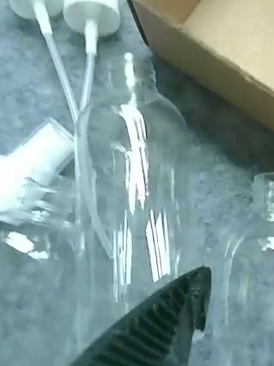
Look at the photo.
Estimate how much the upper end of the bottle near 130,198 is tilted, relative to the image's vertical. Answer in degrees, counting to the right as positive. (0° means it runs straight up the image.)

4

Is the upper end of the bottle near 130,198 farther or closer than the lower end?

farther

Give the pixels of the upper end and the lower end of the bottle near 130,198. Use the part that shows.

138,53 and 121,341

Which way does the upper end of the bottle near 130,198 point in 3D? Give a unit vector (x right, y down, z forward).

x=0.06, y=-0.98, z=0.21

